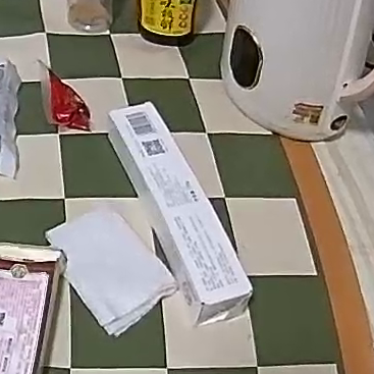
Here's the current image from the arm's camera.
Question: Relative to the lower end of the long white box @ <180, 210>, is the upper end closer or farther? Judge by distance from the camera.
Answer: farther

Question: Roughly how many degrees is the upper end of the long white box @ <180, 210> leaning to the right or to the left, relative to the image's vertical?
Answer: 27° left

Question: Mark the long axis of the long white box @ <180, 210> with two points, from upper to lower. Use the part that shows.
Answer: <121, 104> and <230, 319>

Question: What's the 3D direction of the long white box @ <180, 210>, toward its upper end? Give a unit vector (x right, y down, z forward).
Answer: [-0.41, -0.72, 0.57]

